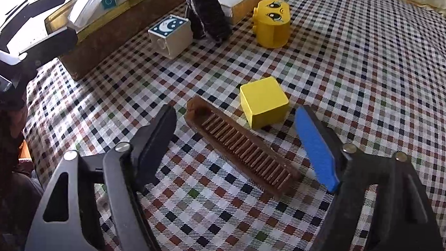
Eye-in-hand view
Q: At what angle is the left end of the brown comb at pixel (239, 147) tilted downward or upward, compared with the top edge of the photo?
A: up by 39 deg
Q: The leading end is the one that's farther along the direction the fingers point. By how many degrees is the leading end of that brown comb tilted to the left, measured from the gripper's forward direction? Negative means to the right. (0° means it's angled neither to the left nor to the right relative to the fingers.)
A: 50
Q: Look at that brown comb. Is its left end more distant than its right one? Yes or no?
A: yes
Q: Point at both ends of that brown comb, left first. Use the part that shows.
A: (187, 101) and (294, 187)
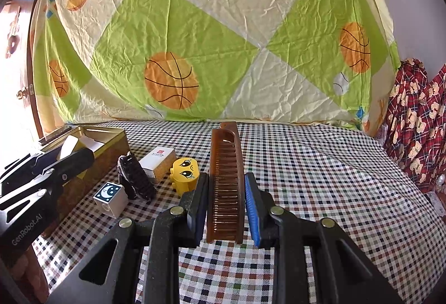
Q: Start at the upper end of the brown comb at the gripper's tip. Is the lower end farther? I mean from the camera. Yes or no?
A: no
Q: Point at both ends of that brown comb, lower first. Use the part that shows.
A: (227, 244) and (225, 122)
